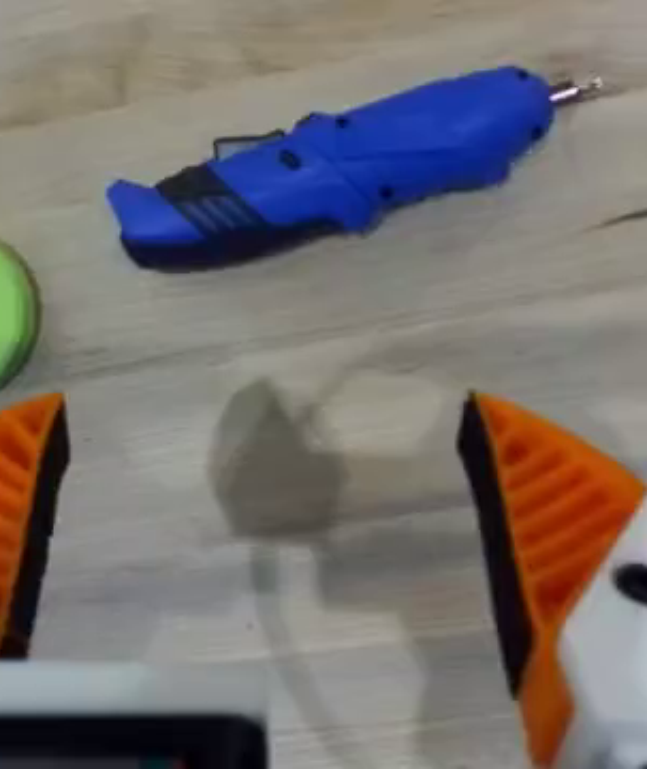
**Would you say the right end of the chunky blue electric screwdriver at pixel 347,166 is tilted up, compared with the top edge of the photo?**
Yep

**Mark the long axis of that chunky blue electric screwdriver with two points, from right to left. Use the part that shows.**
600,82 and 122,242

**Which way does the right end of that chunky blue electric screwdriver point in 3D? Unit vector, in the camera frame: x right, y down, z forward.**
[0.96, -0.29, -0.02]

